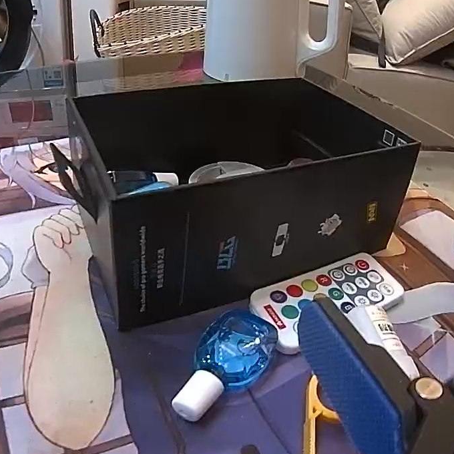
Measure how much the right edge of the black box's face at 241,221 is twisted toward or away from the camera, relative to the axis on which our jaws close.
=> 15 deg away
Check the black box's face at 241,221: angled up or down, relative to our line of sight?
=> down
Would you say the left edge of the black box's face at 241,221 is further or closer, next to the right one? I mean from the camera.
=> closer
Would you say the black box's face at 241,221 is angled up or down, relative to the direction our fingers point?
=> down
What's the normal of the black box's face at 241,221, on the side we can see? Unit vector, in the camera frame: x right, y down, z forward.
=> (0.46, 0.55, -0.70)
